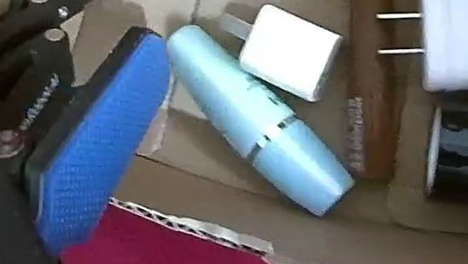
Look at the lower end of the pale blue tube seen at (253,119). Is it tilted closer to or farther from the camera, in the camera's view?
Closer.
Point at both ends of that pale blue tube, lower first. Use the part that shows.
(337,201) and (175,31)
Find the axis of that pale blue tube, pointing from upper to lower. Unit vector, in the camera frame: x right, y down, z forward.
[0.64, 0.72, -0.27]
